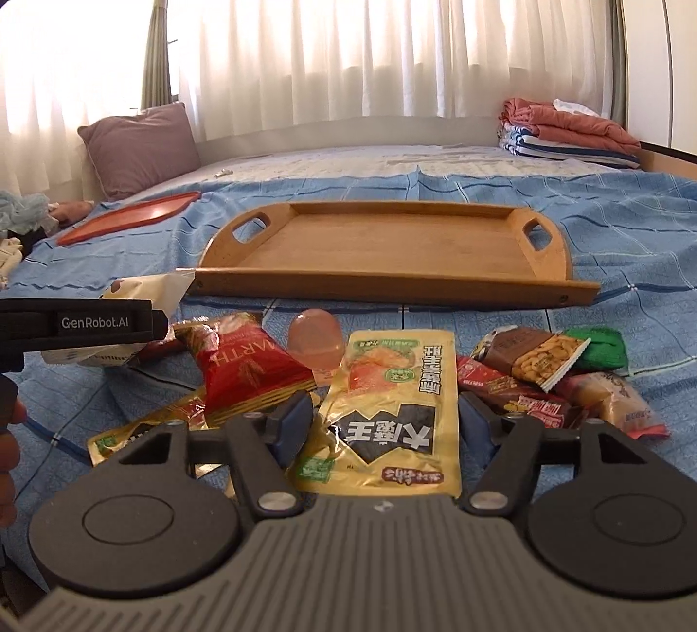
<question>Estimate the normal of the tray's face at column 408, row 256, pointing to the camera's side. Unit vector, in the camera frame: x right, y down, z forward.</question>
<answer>x=-0.08, y=-0.86, z=-0.50</answer>
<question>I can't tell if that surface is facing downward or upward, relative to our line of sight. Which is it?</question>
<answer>upward</answer>
